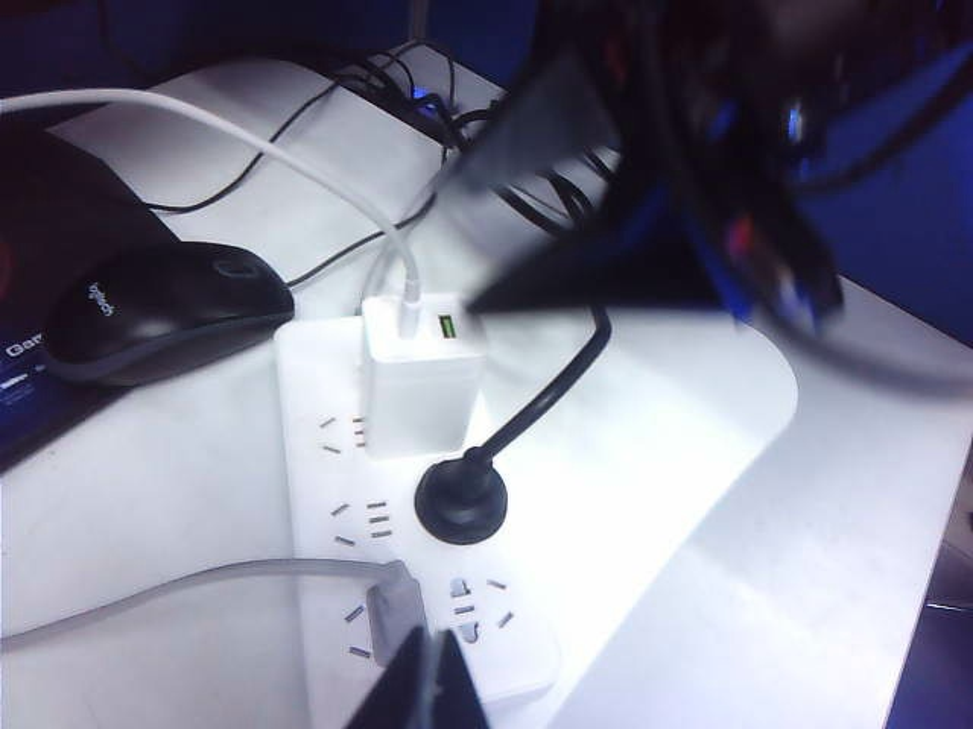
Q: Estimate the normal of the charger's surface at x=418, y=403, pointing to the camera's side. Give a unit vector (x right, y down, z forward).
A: (0.20, 0.78, -0.59)
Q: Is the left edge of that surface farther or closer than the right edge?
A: closer
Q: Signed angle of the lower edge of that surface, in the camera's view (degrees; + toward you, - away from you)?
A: -55
